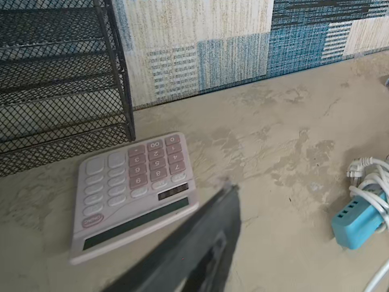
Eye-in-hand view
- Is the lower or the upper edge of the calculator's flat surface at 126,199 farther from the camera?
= the upper edge
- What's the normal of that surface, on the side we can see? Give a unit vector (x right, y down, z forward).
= (-0.10, -0.68, -0.73)
